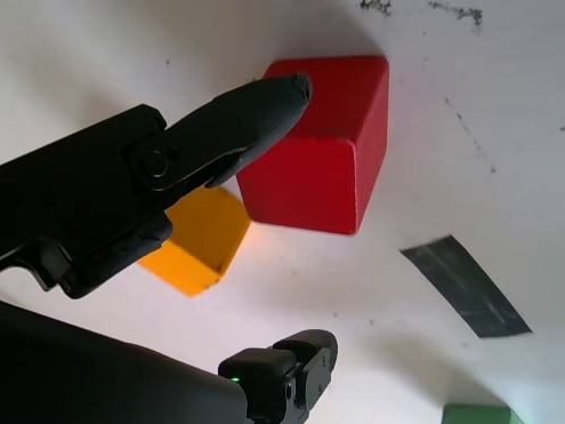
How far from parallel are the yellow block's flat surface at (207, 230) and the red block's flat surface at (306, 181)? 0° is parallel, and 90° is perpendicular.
86°
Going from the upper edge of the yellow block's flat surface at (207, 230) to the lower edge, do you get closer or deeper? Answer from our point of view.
closer
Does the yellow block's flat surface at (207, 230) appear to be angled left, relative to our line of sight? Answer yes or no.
no
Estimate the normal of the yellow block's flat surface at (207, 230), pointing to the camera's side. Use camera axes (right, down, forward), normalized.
[0.50, -0.44, -0.75]
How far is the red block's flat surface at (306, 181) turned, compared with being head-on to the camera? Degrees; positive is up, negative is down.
-45
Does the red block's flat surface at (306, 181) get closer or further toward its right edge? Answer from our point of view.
closer
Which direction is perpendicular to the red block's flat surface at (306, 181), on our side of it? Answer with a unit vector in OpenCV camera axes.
[-0.40, 0.70, -0.59]
